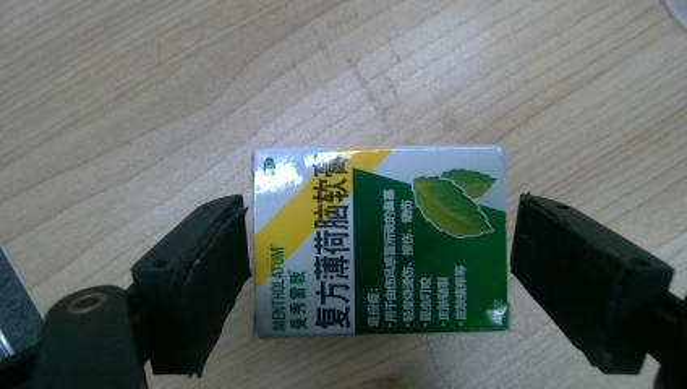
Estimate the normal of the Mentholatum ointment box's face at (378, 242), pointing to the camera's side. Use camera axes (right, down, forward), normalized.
x=0.01, y=-0.04, z=-1.00
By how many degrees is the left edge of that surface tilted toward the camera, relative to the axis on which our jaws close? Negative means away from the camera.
0
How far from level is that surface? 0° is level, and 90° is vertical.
0 deg
